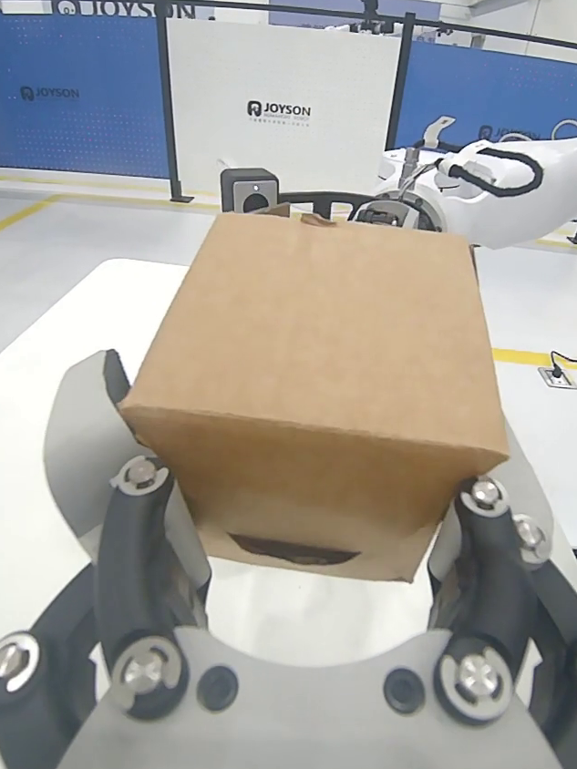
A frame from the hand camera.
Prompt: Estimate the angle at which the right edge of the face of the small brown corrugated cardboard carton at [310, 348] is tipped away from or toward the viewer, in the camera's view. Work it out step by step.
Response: Normal (right, down, forward): x=0.01, y=-0.51, z=-0.86
Result: away by 4°

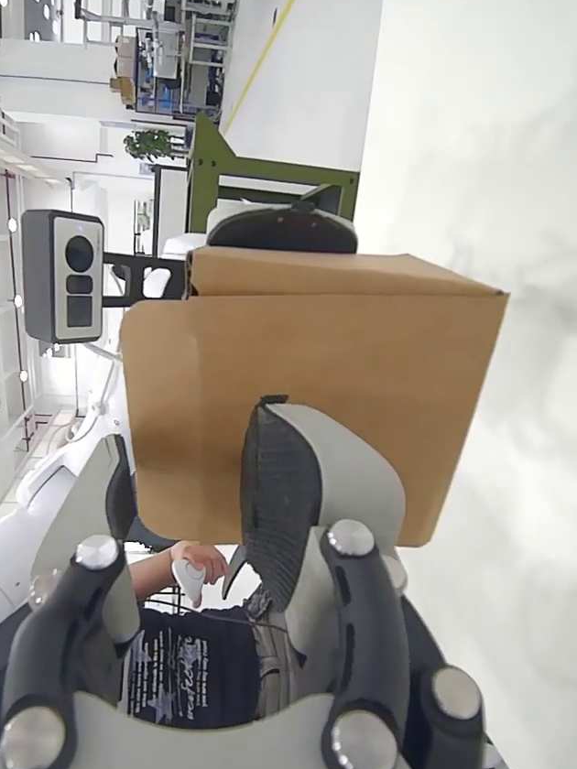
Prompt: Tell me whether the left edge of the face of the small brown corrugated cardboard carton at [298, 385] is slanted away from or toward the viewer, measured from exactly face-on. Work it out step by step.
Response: Normal (right, down, forward): x=0.15, y=0.30, z=-0.94
Result: toward

